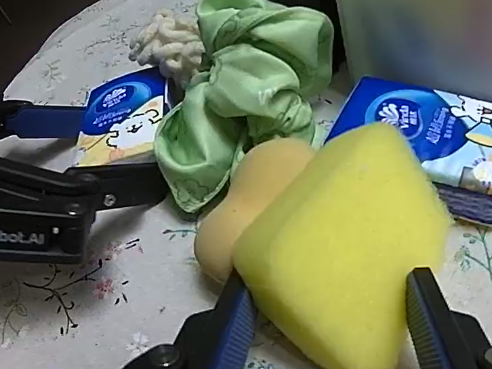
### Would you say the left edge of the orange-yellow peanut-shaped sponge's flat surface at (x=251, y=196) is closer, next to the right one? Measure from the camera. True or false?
False

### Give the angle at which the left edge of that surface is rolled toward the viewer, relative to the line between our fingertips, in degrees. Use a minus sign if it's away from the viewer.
-14

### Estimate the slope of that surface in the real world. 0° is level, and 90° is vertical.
14°

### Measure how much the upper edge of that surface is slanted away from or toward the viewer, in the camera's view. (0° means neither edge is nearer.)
32° away from the viewer

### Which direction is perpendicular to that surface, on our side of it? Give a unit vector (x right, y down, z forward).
(-0.41, -0.50, -0.76)

